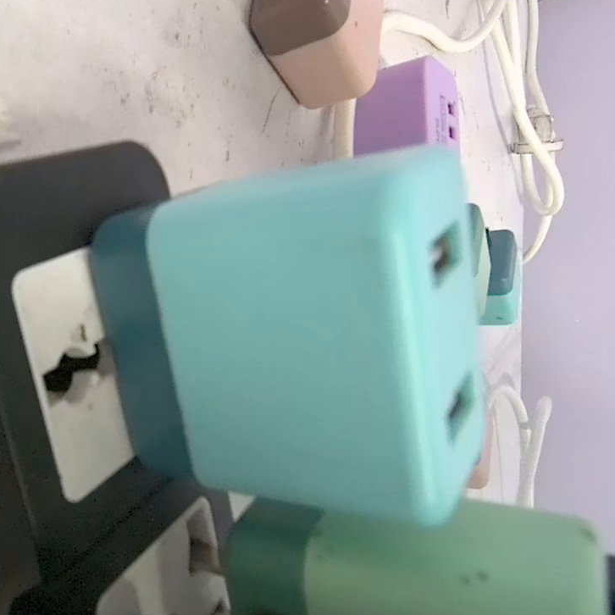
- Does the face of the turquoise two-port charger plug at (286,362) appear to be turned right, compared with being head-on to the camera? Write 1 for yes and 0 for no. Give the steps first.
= Normal (right, down, forward): (-0.35, 0.32, -0.88)
Result: 0
